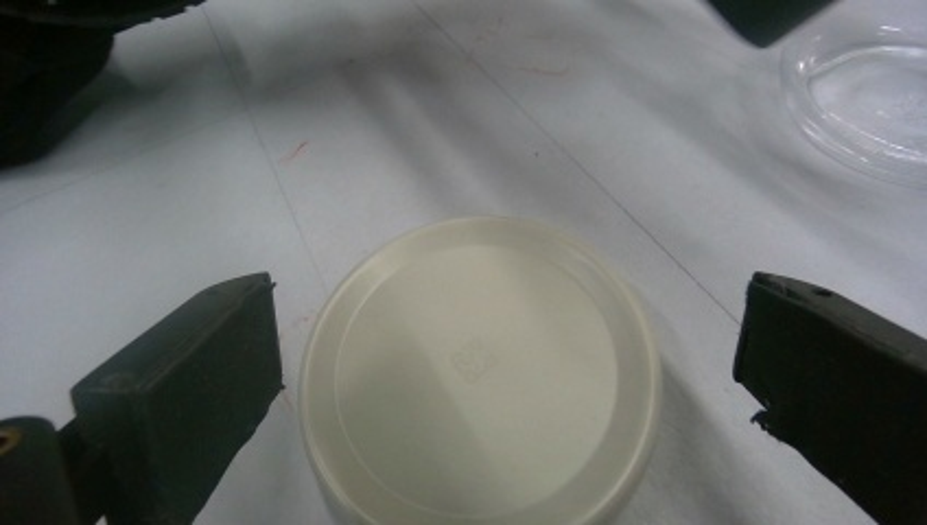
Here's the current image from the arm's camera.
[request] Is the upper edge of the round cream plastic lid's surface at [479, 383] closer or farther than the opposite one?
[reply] farther
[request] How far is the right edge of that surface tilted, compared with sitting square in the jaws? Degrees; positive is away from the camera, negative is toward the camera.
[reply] -7
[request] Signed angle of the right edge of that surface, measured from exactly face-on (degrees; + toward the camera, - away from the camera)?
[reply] 5
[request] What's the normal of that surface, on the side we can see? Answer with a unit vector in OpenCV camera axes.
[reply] [-0.11, -0.53, -0.84]
